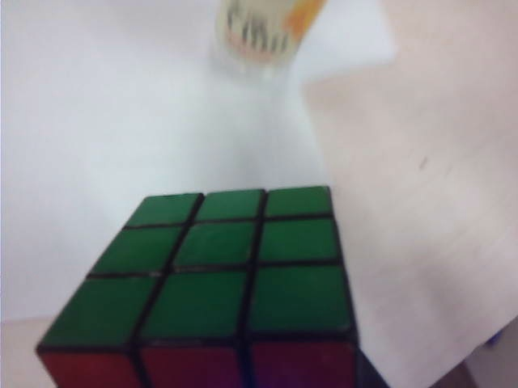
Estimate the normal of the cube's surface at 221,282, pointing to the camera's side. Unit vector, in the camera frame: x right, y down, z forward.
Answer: [-0.15, -0.88, -0.44]
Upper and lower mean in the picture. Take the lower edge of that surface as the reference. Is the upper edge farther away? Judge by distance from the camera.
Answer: yes
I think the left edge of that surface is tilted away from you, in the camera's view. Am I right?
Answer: yes
